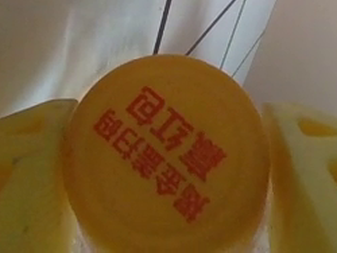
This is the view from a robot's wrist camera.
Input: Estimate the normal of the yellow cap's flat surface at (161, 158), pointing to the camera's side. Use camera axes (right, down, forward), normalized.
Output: [0.03, -0.27, -0.96]
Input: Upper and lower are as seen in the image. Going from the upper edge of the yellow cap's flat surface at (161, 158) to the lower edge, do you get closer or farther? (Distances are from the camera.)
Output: closer
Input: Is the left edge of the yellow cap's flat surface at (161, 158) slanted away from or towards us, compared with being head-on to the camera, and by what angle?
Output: towards by 1 degree
